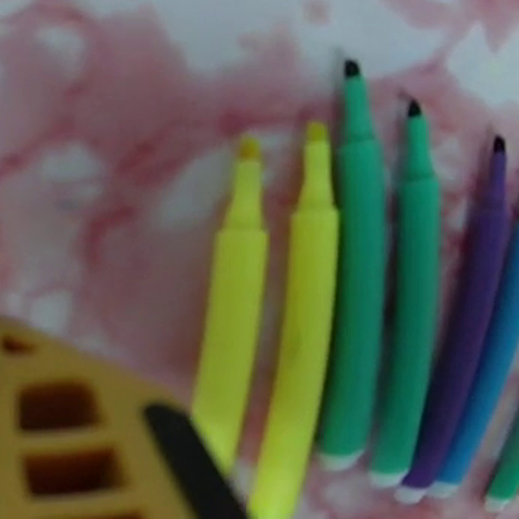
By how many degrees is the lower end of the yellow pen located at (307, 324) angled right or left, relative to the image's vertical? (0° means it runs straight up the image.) Left by 7 deg
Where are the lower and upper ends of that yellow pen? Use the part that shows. (269, 518) and (315, 123)
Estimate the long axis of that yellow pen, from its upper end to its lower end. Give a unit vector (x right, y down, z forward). x=-0.02, y=1.00, z=-0.03
